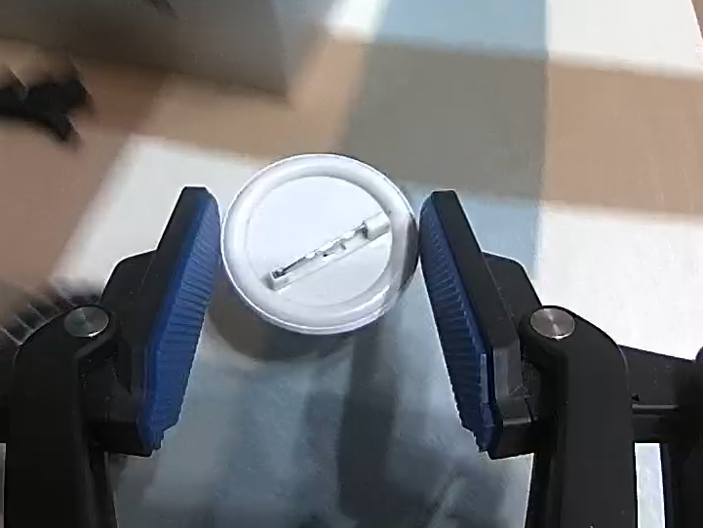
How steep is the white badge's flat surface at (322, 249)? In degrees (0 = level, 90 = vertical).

9°.

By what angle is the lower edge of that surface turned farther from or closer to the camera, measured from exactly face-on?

Closer by 22°.

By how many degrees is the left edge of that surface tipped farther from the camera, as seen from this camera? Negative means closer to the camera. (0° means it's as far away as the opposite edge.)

-1

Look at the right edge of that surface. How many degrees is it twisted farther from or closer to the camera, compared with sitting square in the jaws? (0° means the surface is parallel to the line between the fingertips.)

Farther by 1°.

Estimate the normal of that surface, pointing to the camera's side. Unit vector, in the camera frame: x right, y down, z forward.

x=0.06, y=-0.36, z=-0.93

